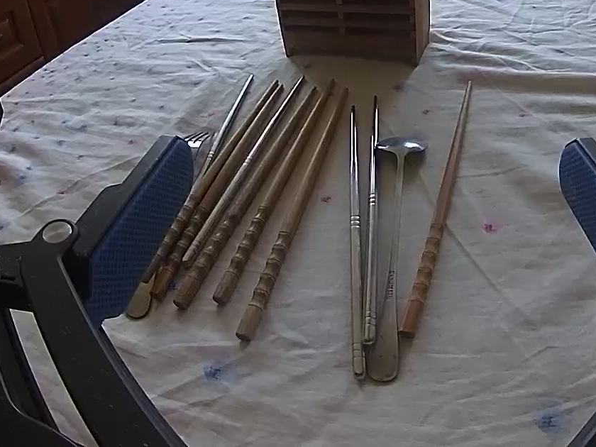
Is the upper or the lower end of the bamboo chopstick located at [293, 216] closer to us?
Lower
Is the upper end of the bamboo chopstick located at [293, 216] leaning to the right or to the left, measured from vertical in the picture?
Right
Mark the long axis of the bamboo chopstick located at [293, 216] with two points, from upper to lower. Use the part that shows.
[345, 88] and [243, 340]
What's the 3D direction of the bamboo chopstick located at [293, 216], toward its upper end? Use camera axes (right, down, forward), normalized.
[0.28, -0.74, 0.61]
